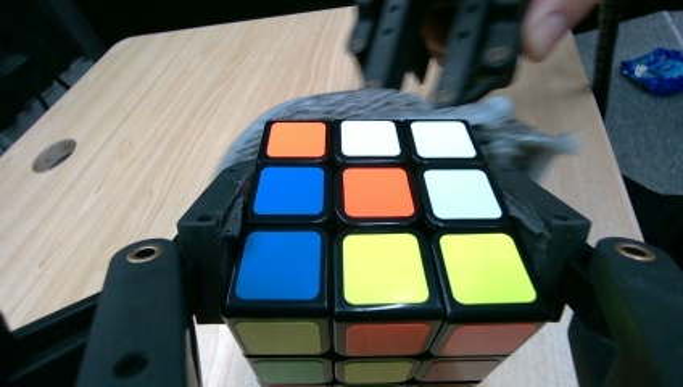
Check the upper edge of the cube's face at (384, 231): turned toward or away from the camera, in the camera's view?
Away from the camera.
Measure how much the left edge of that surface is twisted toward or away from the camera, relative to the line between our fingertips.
0 degrees.
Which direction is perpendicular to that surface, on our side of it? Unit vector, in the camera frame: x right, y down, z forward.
(0.00, -0.60, -0.80)
